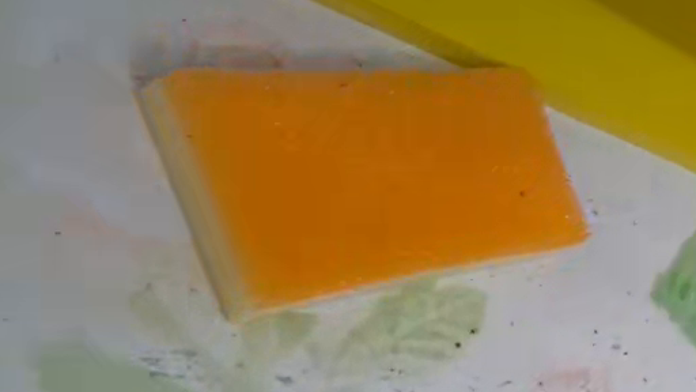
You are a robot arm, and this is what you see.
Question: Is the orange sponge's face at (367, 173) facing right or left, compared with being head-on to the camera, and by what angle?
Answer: right by 29 degrees

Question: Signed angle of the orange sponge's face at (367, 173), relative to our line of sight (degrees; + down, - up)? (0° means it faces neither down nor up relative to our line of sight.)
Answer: -22

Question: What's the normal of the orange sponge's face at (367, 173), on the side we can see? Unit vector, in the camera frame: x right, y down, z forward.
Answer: (0.45, -0.32, -0.83)

